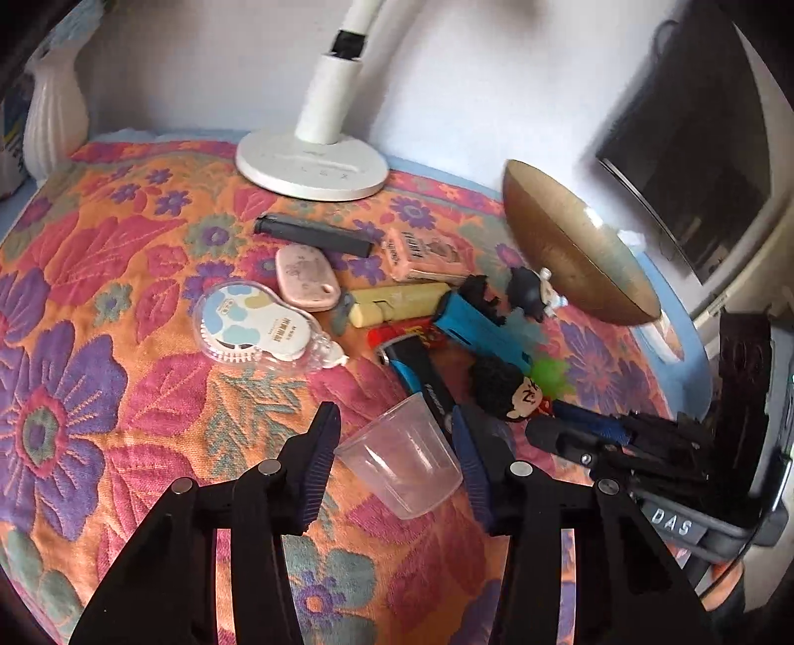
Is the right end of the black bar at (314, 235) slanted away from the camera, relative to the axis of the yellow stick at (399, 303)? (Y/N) N
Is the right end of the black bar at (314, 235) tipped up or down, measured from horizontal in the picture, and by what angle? 14 degrees down
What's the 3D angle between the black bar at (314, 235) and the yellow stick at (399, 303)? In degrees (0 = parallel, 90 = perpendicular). 28 degrees
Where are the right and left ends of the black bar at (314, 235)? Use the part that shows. (372, 250) and (255, 221)
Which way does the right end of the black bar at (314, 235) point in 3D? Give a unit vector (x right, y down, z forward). [0.92, 0.22, 0.32]
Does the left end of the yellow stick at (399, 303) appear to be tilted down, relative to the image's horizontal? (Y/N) Y
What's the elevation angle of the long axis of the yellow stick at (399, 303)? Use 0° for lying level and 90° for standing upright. 2 degrees
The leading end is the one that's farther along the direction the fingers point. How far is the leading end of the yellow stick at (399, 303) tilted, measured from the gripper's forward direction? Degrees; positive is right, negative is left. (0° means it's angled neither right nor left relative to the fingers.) 54
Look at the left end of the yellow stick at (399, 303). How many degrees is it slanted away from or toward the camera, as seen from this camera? 38 degrees toward
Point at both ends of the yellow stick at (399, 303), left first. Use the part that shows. (347, 312) and (452, 294)
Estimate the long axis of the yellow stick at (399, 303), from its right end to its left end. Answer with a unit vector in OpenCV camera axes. [-0.79, 0.18, -0.58]
